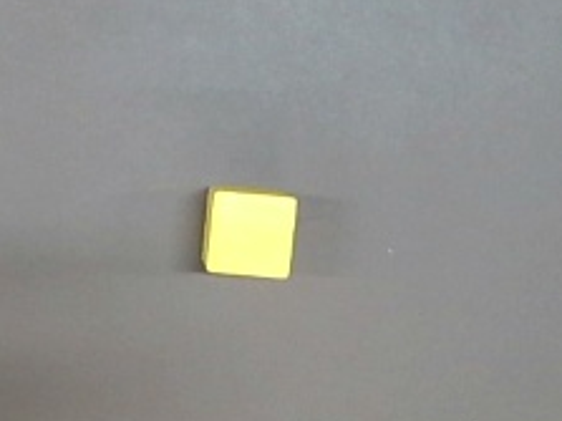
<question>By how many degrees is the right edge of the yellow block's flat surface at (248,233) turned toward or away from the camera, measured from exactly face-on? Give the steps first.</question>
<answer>Normal (right, down, forward): [0.10, 0.08, -0.99]
Result: 4° away from the camera</answer>
